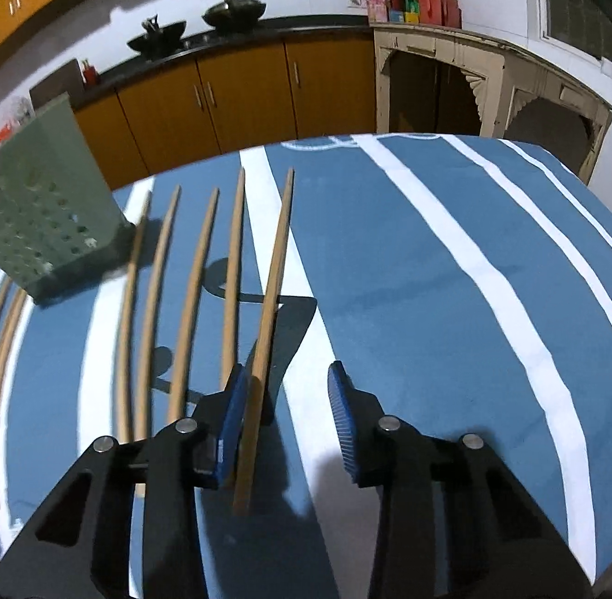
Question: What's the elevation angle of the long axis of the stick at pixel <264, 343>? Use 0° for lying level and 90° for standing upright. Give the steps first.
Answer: Ends: lower <239, 515>; upper <293, 169>
Axis, upper to lower (right, down, forward): (-0.06, 0.80, -0.60)
Up: (-0.06, -0.58, -0.81)
Result: 1°

